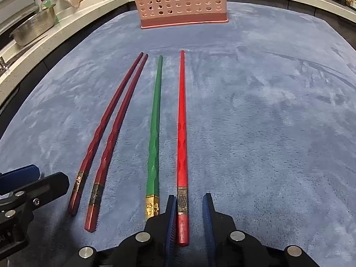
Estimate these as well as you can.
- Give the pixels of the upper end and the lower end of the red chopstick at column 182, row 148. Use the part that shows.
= column 182, row 50 and column 183, row 246
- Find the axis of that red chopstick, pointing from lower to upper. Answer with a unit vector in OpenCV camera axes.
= x=0.01, y=-0.77, z=0.63
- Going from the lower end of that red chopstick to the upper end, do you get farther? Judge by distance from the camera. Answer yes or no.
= yes
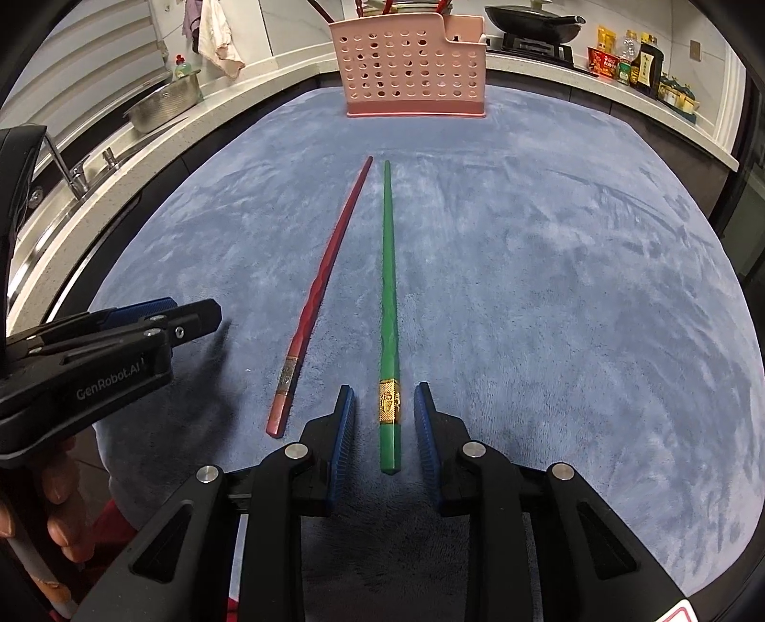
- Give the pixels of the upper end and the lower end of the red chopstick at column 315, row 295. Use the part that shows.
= column 371, row 156 and column 272, row 438
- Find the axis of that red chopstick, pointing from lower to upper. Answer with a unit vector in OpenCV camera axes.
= x=0.16, y=-0.82, z=0.55
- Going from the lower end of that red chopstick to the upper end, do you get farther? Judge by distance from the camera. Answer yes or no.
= yes
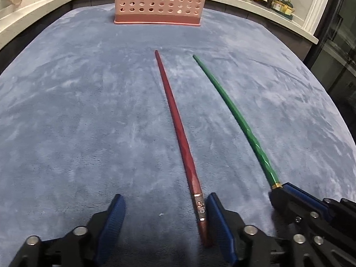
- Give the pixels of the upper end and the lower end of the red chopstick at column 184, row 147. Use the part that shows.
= column 156, row 50 and column 208, row 246
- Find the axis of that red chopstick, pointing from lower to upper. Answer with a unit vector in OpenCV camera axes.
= x=-0.21, y=-0.81, z=0.55
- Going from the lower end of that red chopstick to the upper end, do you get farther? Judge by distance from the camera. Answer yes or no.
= yes
